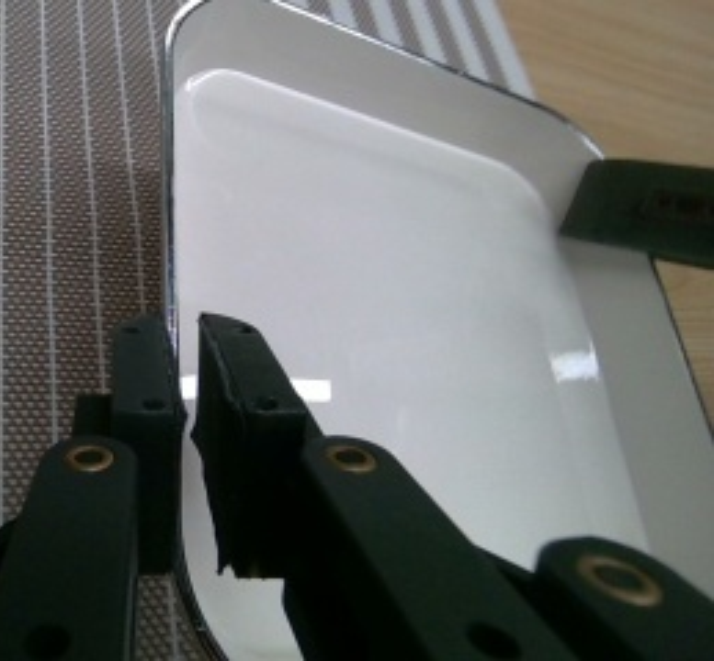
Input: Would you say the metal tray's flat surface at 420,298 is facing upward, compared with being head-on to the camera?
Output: Yes
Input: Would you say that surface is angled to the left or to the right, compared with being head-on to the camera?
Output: To the right
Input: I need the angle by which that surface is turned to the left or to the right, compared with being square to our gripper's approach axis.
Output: To the right by 21°
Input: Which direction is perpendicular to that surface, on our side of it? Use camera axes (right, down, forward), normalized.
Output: x=0.61, y=-0.26, z=-0.74
